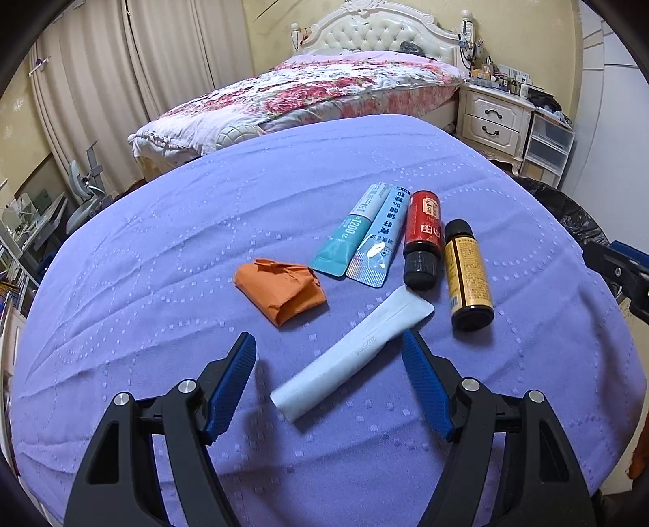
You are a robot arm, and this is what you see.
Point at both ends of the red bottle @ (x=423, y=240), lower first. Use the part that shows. (x=421, y=291) and (x=421, y=190)
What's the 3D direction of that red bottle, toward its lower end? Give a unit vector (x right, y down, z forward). x=-0.22, y=0.85, z=-0.48
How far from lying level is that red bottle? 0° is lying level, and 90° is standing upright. 9 degrees
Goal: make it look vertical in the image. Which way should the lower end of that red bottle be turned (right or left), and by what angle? 0 degrees
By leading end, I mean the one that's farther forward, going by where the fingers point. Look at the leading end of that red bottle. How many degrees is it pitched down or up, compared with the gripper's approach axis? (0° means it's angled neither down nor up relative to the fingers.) 47 degrees up
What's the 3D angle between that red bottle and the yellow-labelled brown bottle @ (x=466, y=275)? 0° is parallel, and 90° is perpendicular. 10 degrees
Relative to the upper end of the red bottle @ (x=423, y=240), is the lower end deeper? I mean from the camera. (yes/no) no
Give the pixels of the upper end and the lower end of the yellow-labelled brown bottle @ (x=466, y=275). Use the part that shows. (x=453, y=219) and (x=474, y=331)
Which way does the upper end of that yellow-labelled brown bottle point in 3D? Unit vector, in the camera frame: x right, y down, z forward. x=0.19, y=-0.75, z=0.63
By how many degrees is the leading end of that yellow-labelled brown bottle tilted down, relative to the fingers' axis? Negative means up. -37
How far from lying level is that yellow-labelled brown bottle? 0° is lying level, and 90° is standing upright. 1 degree
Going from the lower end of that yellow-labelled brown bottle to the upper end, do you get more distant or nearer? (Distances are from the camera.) more distant
